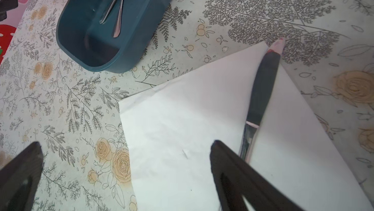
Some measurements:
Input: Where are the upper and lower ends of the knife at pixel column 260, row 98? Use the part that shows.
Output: column 278, row 37 and column 241, row 159
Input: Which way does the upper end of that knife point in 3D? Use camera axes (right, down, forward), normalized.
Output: [0.37, -0.93, 0.00]
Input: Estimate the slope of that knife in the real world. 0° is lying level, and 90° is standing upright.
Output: 1 deg.
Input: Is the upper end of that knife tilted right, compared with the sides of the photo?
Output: Yes.
